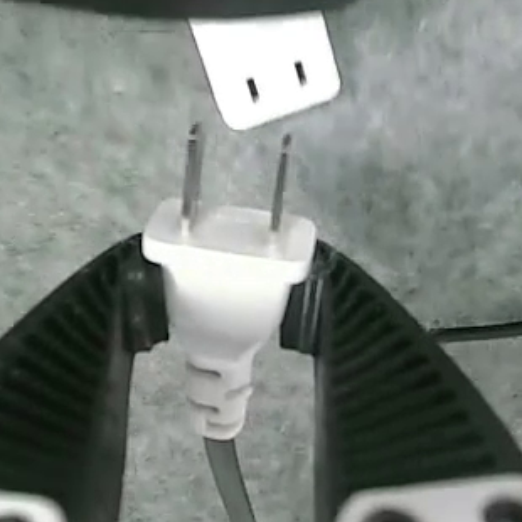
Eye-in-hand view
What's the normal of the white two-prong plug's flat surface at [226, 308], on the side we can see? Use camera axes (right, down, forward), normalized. [-0.17, 0.59, -0.79]
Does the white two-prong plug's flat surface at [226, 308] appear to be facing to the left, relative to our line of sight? Yep
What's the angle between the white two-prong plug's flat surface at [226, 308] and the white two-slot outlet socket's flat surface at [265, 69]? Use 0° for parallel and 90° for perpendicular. 20°
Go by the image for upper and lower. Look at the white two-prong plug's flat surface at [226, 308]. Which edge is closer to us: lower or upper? The upper edge
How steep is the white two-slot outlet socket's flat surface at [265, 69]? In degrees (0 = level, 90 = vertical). 4°
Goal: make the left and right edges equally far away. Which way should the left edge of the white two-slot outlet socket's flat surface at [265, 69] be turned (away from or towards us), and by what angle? Turn it 10° away from us
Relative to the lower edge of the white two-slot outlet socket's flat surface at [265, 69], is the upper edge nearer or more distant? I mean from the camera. Nearer
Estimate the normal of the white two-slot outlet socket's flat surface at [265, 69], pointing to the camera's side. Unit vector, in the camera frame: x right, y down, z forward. [0.16, 0.52, -0.84]
